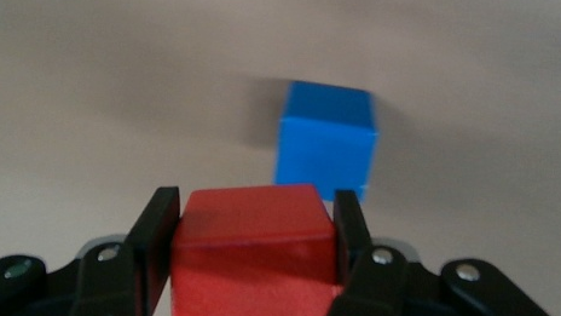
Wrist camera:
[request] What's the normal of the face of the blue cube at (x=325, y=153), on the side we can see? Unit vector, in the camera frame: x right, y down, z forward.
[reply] x=-0.15, y=0.53, z=-0.84
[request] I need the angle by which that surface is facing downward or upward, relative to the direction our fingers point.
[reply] Down by 12 degrees
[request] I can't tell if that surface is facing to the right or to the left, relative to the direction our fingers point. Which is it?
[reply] Left
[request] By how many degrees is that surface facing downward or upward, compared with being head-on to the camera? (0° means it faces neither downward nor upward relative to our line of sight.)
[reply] Down by 31 degrees
